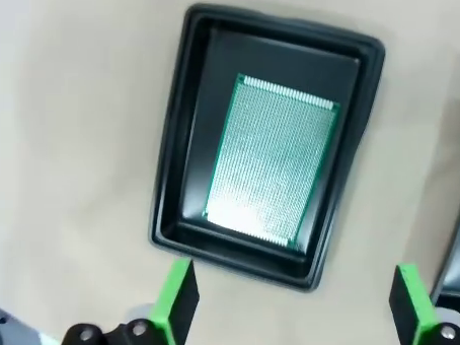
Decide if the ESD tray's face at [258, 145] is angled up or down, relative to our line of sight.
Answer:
Down
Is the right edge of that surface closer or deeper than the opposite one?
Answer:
Closer
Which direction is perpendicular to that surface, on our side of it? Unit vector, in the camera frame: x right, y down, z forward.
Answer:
(-0.29, 0.23, -0.93)
